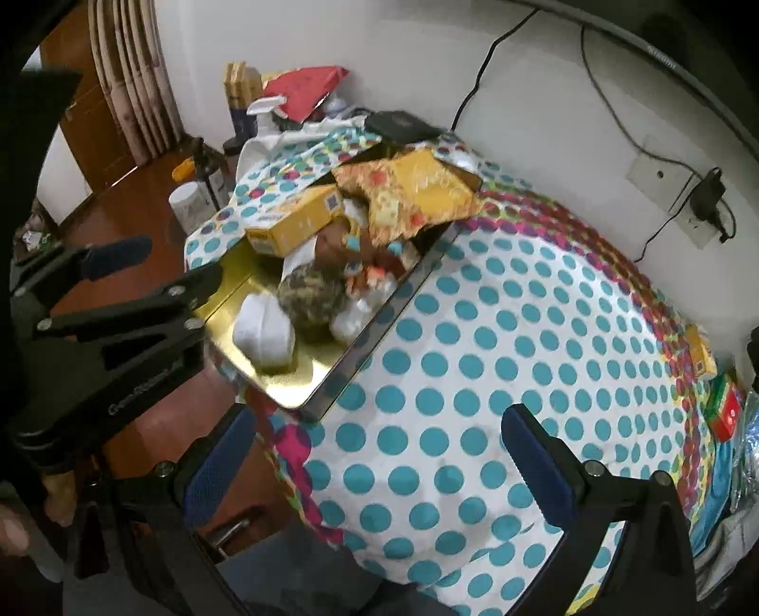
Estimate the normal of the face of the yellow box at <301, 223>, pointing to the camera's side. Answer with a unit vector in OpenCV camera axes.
x=0.74, y=0.21, z=-0.63
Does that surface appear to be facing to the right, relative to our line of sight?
Yep.
